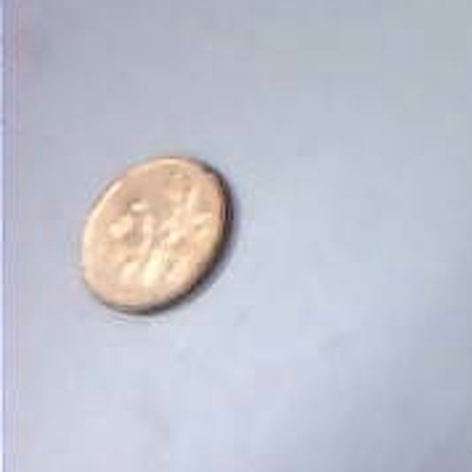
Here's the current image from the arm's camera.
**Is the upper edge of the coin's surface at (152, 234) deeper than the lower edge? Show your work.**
Normal (right, down, forward): [-0.60, -0.29, -0.74]
Result: Yes

